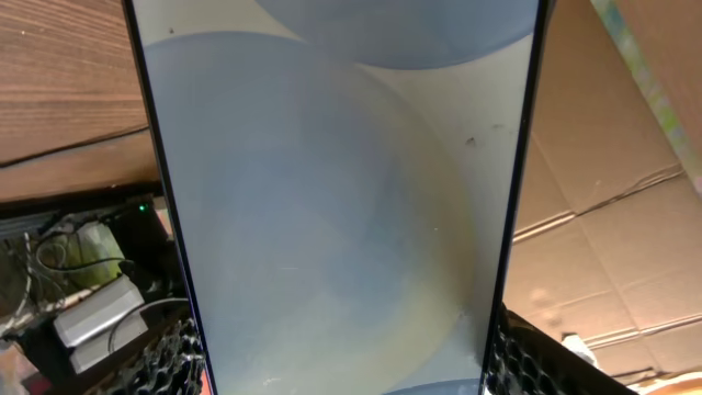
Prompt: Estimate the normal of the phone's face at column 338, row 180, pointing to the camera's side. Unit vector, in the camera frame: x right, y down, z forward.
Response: (0.00, 0.33, -0.94)

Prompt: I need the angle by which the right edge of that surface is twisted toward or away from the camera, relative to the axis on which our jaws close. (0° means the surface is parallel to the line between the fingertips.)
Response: 0°.

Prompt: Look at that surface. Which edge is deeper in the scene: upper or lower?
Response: Lower.

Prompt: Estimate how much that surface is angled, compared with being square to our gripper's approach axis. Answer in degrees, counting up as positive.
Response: 7

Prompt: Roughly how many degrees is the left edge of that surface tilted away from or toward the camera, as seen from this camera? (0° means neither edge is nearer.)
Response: 2° away.

